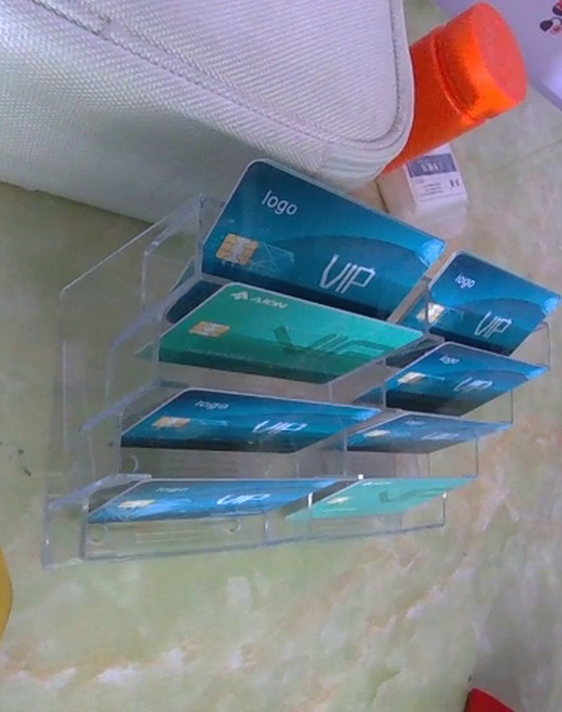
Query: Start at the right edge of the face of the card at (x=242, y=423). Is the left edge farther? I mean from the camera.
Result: No
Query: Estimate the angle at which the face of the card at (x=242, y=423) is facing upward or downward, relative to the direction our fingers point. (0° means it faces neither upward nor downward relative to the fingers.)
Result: 37° downward
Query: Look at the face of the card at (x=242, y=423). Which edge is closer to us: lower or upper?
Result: The upper edge
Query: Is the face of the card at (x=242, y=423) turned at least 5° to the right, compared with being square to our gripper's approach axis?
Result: Yes
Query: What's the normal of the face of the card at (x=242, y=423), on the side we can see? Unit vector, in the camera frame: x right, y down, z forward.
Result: [0.17, 0.90, -0.40]
